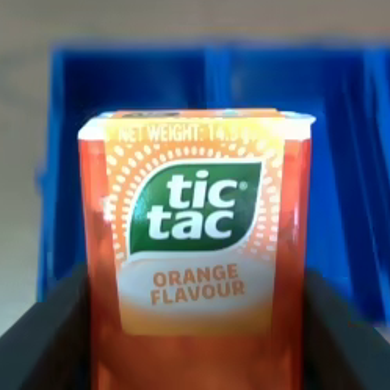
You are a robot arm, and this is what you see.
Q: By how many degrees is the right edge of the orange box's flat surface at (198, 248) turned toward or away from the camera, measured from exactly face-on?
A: away from the camera by 2°
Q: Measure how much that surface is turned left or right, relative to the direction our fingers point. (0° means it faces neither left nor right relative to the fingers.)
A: right by 5°
